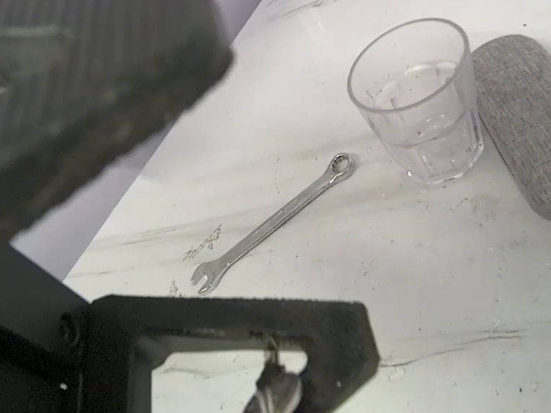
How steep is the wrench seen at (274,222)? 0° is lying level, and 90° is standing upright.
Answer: 1 degree.
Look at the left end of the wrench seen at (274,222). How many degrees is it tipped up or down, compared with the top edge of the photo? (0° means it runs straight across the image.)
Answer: 39 degrees down.
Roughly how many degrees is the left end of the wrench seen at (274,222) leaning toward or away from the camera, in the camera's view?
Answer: 7 degrees away from the camera.
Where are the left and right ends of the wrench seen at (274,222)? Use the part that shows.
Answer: (194,287) and (353,158)
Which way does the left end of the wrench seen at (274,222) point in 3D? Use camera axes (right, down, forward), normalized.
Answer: x=-0.79, y=0.60, z=0.10
